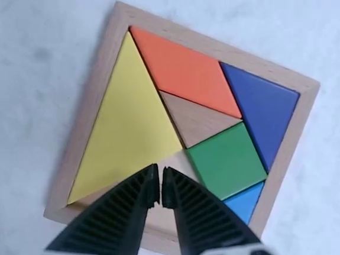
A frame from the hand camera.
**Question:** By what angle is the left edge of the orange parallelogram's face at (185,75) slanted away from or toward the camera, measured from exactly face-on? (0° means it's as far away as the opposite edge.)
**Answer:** toward by 7 degrees

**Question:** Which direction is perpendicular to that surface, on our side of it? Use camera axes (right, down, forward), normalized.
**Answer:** [0.05, -0.02, -1.00]

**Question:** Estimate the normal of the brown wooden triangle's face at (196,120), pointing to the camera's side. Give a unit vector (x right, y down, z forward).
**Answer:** [0.05, -0.02, -1.00]

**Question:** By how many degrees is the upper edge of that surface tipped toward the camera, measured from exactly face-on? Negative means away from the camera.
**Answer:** -2

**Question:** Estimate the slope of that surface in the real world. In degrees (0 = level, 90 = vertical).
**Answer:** 1 degree

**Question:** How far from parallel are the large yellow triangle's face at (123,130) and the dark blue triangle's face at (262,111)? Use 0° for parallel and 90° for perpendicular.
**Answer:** 4 degrees

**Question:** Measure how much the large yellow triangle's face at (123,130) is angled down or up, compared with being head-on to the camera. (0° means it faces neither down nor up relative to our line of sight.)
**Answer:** down by 2 degrees

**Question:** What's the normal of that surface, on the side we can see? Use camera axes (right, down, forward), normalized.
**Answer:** [0.03, 0.02, -1.00]

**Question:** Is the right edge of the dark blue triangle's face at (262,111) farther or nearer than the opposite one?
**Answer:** farther

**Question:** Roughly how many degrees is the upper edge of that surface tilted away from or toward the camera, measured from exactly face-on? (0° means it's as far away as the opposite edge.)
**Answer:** away by 5 degrees

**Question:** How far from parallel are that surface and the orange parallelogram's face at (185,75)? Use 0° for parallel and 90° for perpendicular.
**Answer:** 1 degree

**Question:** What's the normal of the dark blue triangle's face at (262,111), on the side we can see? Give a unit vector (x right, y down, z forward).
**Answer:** [0.08, -0.02, -1.00]

